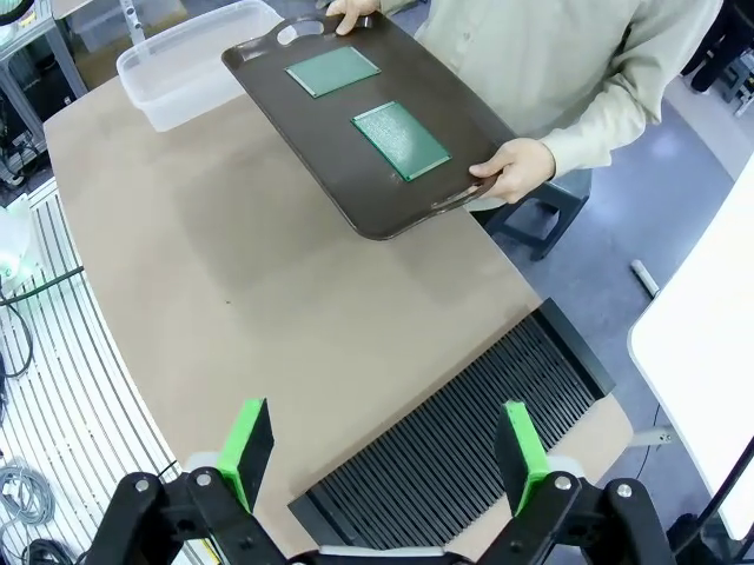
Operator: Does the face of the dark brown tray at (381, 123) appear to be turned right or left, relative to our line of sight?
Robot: right
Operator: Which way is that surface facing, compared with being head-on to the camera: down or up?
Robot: up
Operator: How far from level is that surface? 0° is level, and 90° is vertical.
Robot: 3 degrees
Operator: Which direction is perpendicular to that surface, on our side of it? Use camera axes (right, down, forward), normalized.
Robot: x=0.16, y=-0.37, z=-0.92
